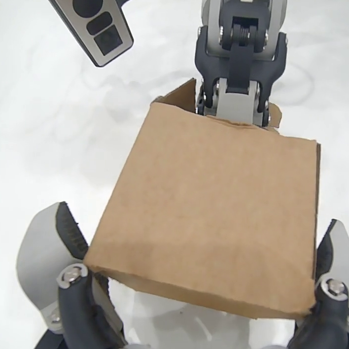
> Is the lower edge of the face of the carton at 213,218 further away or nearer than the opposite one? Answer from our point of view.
nearer
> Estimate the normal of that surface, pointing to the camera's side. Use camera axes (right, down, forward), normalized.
x=-0.04, y=-0.56, z=-0.83
